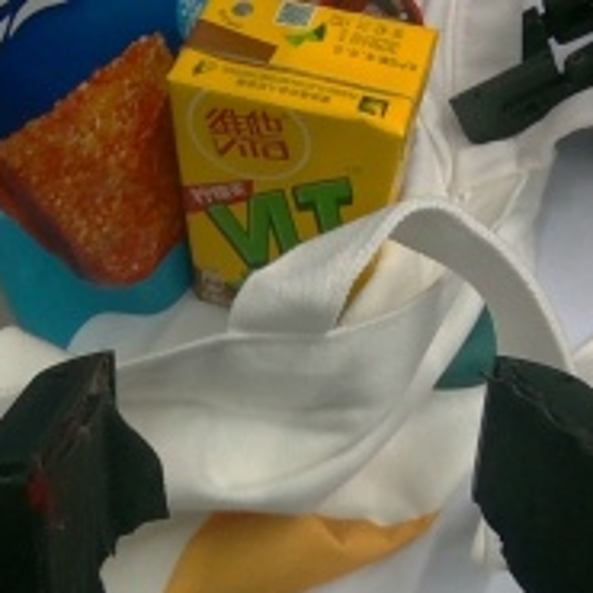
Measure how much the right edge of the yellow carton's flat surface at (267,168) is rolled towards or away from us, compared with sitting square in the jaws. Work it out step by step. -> Normal (right, down, forward): x=-0.27, y=0.80, z=-0.54
Line between the fingertips: x=1.00, y=0.01, z=0.08
Result: towards us by 18°
